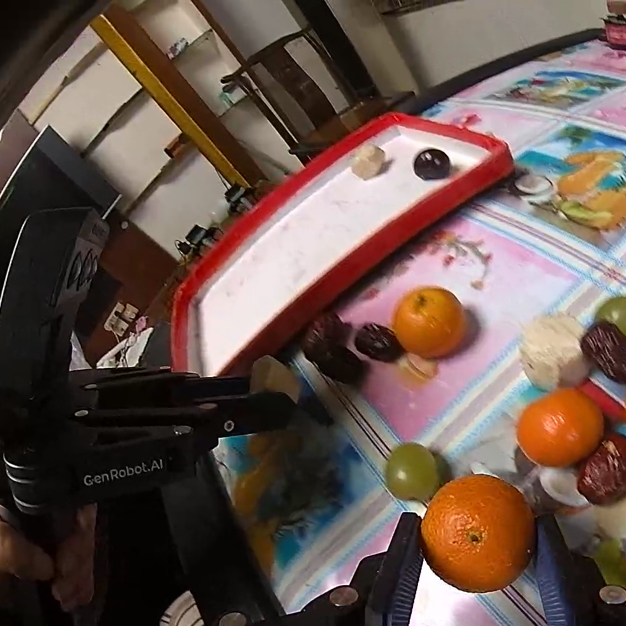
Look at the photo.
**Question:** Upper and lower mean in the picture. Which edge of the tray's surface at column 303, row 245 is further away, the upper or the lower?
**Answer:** Upper.

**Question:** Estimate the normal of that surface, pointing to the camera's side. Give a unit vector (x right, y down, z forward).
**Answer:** x=-0.60, y=-0.56, z=-0.57

